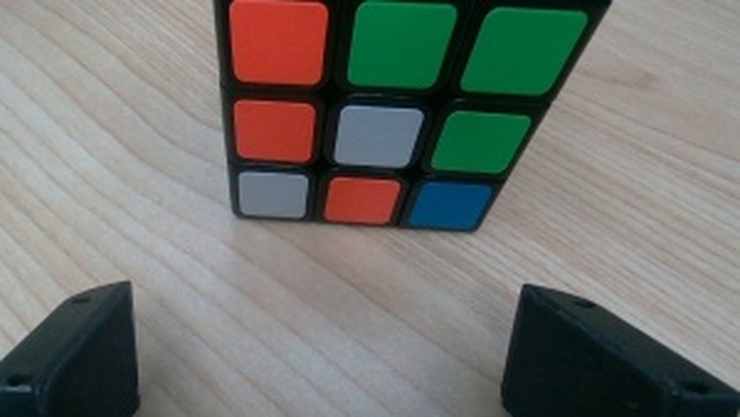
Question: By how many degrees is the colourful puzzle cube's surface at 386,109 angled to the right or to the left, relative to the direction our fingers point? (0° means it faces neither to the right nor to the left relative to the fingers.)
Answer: left by 6°

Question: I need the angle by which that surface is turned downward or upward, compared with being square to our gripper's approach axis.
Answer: down by 43°

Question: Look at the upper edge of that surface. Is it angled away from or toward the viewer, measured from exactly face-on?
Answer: toward

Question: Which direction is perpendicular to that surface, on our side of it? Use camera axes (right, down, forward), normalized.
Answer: [0.03, 0.79, -0.62]

